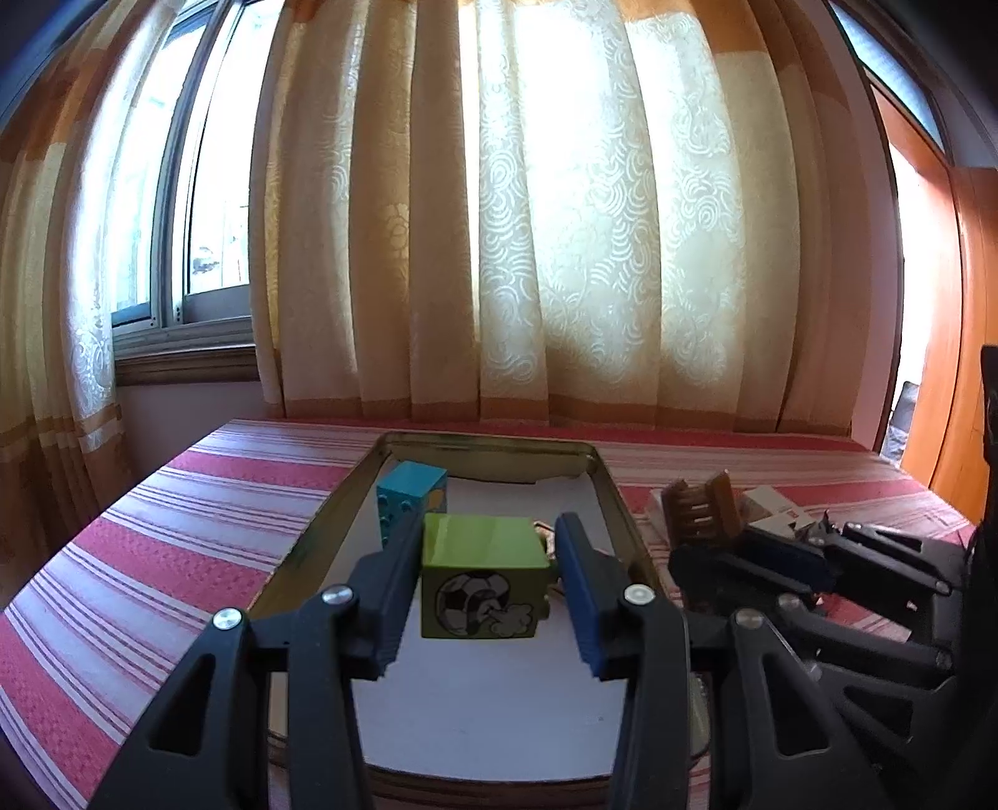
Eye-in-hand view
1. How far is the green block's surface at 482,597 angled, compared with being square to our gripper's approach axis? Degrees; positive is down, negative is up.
-4
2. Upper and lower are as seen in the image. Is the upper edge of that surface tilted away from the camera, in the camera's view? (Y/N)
N
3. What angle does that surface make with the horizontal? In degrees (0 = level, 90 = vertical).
81°
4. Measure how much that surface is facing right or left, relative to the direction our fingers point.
right by 2°
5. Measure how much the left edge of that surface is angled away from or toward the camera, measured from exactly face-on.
toward by 3°
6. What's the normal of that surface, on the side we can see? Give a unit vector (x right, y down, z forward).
(0.08, 0.13, -0.99)
